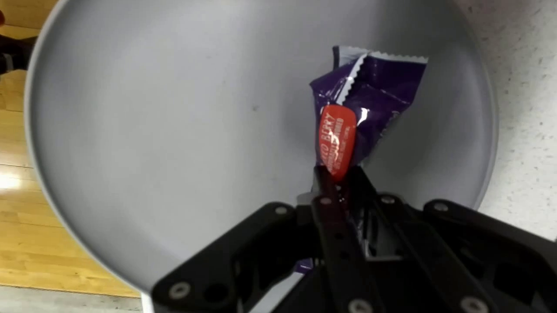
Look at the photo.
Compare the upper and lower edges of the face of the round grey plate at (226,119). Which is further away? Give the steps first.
Normal (right, down, forward): [-0.04, 0.48, -0.88]
Result: The lower edge.
